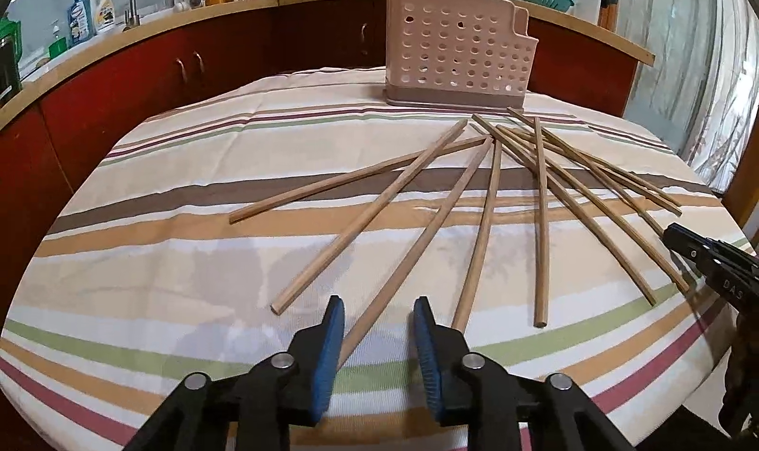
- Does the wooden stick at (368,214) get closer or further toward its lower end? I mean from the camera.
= closer
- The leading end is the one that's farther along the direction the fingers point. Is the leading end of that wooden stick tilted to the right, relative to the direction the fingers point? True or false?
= true
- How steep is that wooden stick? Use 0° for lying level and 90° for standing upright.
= 1 deg
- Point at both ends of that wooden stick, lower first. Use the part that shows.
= (273,312) and (465,119)
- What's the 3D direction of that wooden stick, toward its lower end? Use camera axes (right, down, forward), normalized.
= [-0.54, 0.58, -0.61]
